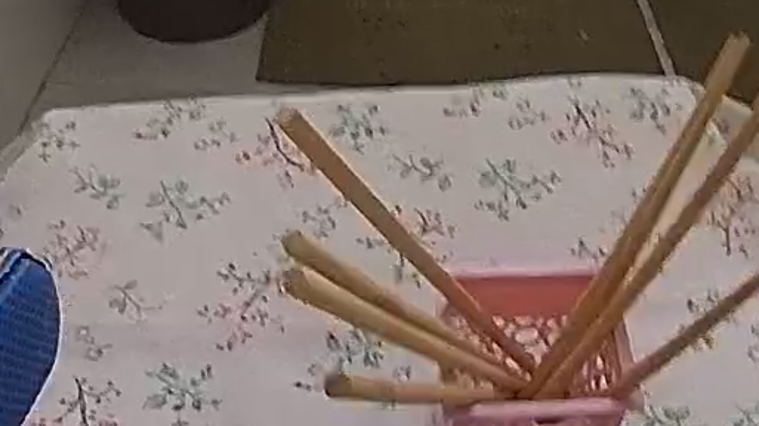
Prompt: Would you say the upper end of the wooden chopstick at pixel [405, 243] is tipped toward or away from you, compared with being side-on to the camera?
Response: toward me

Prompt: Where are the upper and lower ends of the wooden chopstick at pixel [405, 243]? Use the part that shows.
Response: [283, 111] and [531, 371]

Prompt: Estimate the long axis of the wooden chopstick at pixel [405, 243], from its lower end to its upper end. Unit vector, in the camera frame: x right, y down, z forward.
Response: (-0.48, -0.52, -0.70)

